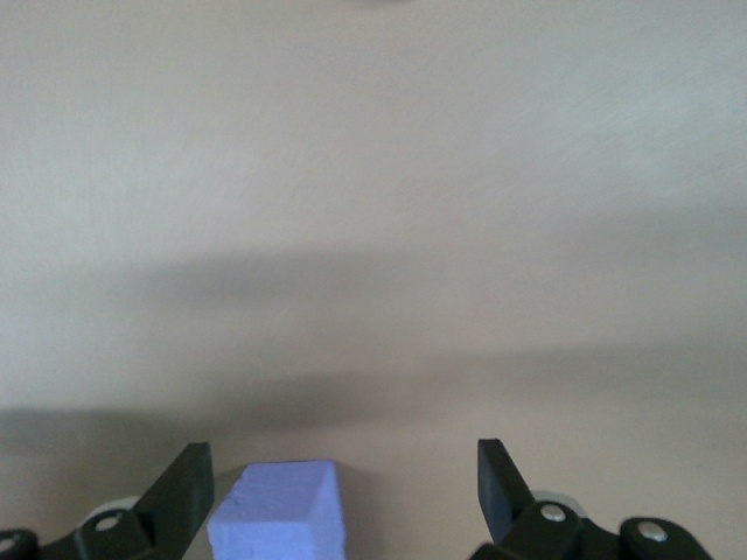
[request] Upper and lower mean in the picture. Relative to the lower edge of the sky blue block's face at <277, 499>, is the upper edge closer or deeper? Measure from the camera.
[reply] Deeper
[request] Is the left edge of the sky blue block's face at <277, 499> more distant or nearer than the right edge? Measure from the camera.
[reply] More distant
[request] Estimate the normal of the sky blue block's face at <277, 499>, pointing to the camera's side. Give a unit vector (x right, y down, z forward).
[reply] x=-0.13, y=-0.98, z=-0.14
